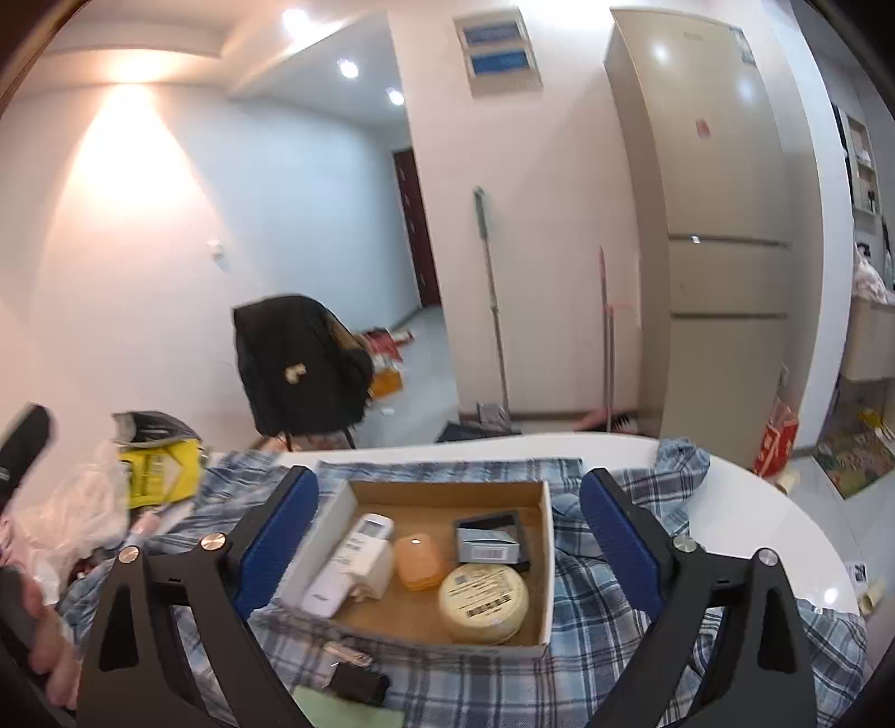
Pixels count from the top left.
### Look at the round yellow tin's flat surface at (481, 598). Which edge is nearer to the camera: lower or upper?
lower

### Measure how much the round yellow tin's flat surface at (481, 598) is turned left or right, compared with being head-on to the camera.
6° left

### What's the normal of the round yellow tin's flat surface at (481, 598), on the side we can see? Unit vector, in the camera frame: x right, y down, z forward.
[-0.16, -0.91, -0.39]

